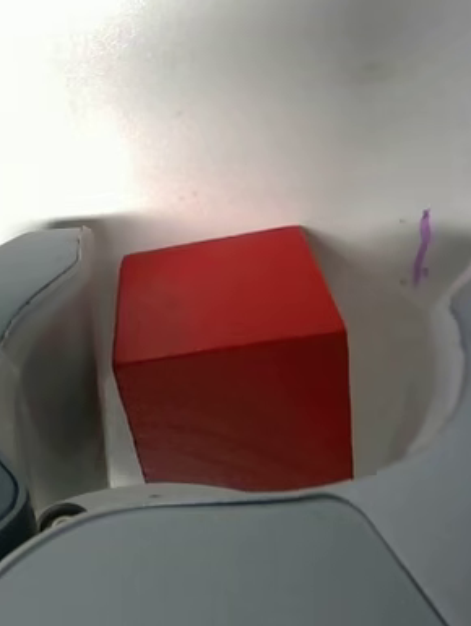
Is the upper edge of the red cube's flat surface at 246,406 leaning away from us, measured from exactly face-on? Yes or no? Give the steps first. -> Normal (right, down, forward): [0.13, 0.46, -0.88]
Result: No
